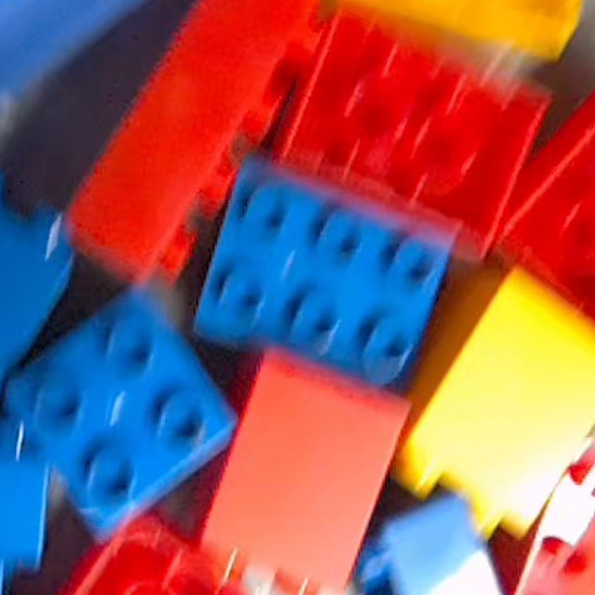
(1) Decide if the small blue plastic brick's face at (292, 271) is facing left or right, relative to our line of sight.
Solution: Right
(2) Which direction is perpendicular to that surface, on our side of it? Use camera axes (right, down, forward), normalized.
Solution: (0.18, 0.07, -0.98)
